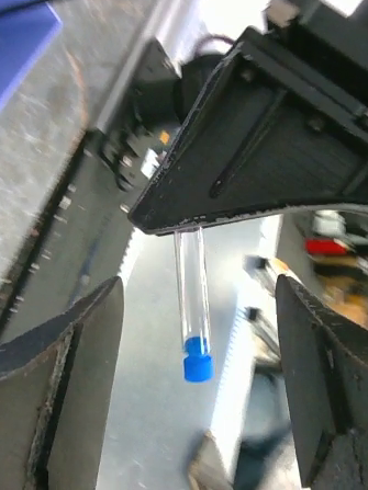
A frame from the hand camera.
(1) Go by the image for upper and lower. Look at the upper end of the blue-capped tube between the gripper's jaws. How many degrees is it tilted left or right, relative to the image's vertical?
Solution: 5 degrees left
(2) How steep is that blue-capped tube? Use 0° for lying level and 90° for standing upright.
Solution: 3 degrees
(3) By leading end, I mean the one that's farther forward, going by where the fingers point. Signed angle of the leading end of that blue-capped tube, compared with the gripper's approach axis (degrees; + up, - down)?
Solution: 42
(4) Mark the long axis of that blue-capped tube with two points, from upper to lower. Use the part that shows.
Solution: (188, 229) and (200, 381)
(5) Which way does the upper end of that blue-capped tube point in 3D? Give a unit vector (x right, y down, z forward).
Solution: x=-0.08, y=-0.99, z=-0.07
